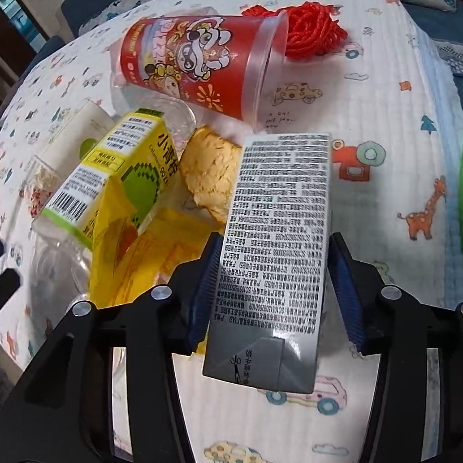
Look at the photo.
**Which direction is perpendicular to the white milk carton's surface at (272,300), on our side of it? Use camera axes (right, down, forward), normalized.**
[-0.33, -0.36, -0.87]

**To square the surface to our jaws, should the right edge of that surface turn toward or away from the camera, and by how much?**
Turn it 12° away from the camera

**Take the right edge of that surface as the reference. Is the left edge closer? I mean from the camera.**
No

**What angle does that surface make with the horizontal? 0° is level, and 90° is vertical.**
5°

